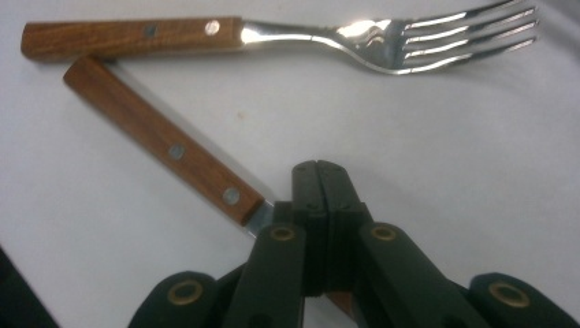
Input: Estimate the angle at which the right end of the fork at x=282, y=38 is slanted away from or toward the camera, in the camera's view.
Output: toward by 3°
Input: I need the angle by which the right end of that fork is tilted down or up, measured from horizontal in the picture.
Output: down by 1°
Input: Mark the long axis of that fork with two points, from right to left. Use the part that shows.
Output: x=534, y=44 and x=15, y=32
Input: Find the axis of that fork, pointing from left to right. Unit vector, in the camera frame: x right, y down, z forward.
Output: [1.00, 0.02, 0.00]
